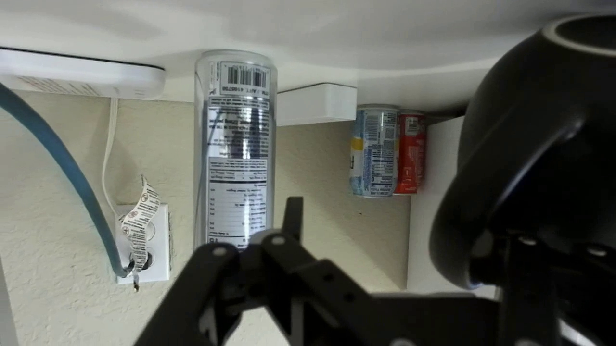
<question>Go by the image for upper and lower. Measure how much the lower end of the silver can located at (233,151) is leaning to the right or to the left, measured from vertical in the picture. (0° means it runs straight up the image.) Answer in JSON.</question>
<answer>{"direction": "left", "degrees": 1}</answer>
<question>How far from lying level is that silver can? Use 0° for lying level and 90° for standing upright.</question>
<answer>89°</answer>
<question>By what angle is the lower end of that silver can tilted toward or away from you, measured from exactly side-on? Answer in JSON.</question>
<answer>{"direction": "none", "degrees": 0}</answer>
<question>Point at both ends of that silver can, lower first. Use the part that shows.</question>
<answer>(231,248) and (235,50)</answer>
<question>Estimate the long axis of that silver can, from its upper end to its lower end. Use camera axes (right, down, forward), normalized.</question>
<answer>[-0.03, 1.00, 0.05]</answer>
